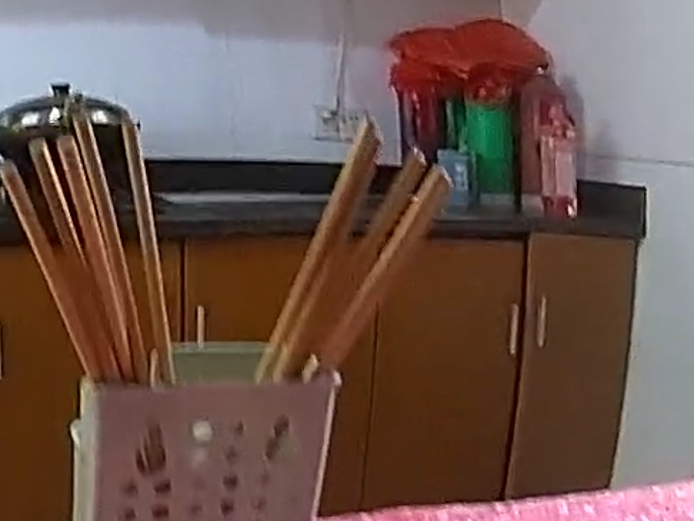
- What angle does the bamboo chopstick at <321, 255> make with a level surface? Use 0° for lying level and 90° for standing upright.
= 64°
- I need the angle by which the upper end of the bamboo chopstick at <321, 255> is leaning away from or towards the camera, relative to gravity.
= Towards by 15°
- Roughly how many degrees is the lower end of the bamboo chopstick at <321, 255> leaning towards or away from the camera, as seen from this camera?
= Away by 21°
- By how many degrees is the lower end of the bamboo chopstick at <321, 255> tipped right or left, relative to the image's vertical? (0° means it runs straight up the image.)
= Left by 24°
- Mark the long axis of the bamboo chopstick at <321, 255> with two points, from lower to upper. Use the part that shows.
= <260, 382> and <376, 126>
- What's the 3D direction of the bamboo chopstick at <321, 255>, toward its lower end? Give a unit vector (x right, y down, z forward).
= (-0.42, 0.84, 0.34)
